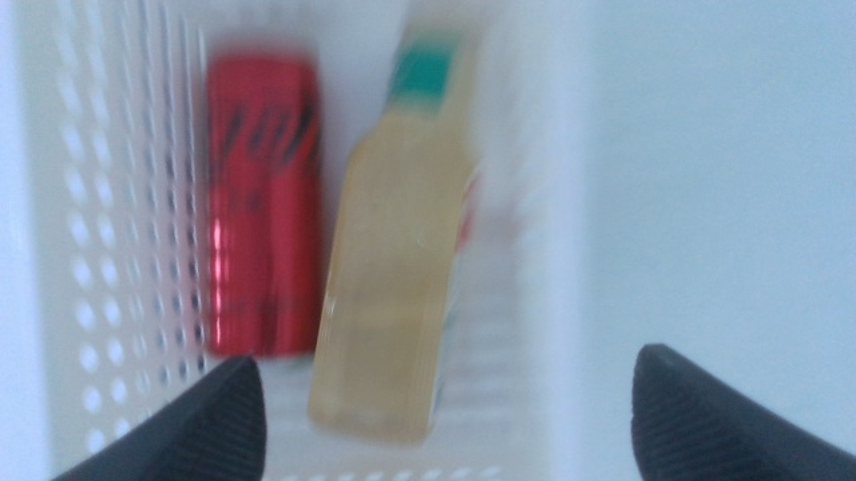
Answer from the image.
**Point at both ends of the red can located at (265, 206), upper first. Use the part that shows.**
(266, 51) and (264, 358)

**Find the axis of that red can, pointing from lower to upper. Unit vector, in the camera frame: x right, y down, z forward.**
x=0.01, y=-1.00, z=-0.01

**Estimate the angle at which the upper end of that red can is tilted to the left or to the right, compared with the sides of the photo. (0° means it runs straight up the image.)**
0°

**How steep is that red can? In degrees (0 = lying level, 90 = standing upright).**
0°

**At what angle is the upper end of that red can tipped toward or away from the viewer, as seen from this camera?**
away from the viewer by 3°

